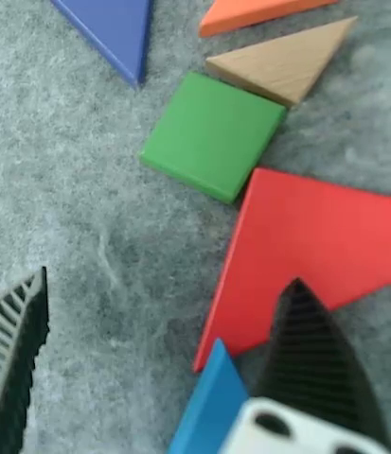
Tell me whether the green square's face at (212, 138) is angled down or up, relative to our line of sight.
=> up
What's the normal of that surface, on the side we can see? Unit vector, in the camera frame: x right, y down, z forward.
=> (0.00, -0.19, -0.98)
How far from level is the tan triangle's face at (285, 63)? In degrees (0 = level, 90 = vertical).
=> 1°
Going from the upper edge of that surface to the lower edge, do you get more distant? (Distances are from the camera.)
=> no
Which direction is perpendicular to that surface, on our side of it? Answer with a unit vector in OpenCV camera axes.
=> (-0.01, -0.16, -0.99)
